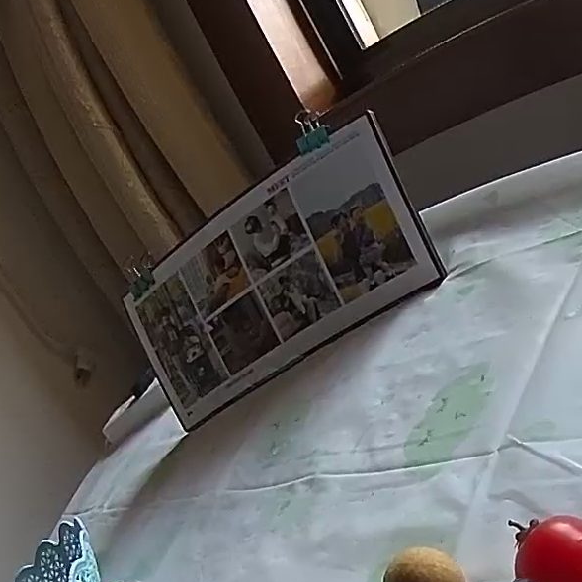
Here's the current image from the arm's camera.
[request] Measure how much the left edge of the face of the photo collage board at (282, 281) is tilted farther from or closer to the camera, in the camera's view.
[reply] Farther by 29 degrees.
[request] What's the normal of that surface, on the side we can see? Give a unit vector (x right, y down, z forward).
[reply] (-0.47, 0.16, -0.87)
